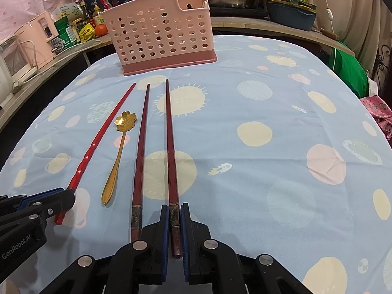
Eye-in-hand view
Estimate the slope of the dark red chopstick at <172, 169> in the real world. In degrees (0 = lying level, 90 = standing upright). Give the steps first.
Ends: upper <167, 79>; lower <177, 258>
Axis, lower to upper (right, down, forward): x=-0.13, y=-0.71, z=0.69
Up: x=-0.11, y=-0.67, z=-0.74
Result: 1 deg.
